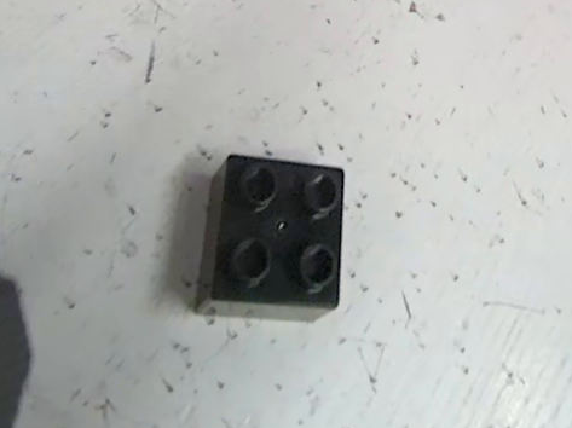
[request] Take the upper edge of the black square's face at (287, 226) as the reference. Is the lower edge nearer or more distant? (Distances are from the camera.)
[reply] Nearer.
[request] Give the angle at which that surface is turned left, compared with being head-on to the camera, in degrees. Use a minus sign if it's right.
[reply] -13
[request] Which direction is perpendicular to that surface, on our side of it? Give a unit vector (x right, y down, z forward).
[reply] [0.23, -0.18, -0.96]
